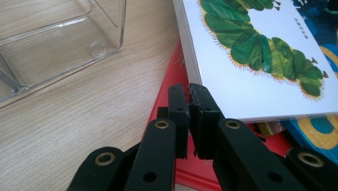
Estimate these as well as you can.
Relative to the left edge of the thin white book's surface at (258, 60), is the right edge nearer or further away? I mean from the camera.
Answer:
Further away
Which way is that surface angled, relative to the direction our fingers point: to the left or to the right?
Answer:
Right
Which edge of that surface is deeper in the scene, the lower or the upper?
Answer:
Upper
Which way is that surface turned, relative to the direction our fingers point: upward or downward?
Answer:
Up
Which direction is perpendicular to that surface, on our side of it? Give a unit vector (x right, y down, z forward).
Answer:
[0.21, -0.39, -0.90]
